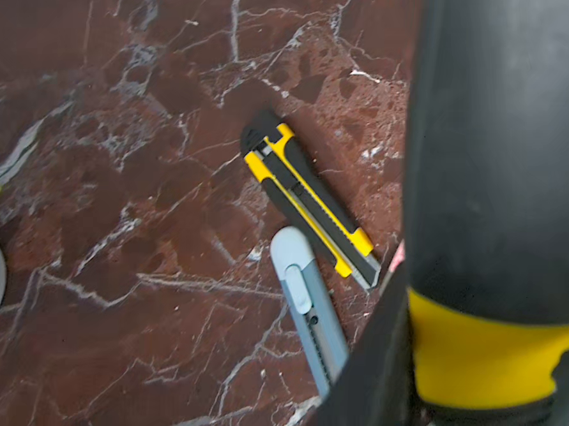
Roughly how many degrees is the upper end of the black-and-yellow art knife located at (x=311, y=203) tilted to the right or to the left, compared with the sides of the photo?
38 degrees left
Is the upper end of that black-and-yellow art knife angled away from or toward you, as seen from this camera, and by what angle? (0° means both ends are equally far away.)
12 degrees away
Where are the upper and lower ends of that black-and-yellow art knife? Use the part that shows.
(x=245, y=121) and (x=375, y=284)
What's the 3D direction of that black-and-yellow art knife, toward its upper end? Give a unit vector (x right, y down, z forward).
(-0.61, -0.76, 0.22)
